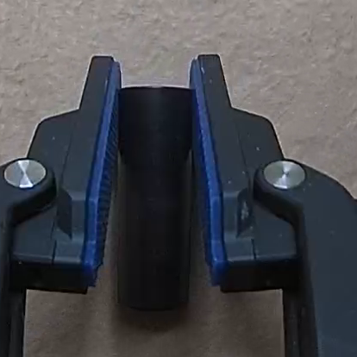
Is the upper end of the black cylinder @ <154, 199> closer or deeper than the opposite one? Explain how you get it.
Ends: upper <155, 86>; lower <153, 311>
Axis, lower to upper (right, down, forward): (0.01, -0.96, -0.28)
Result: Closer
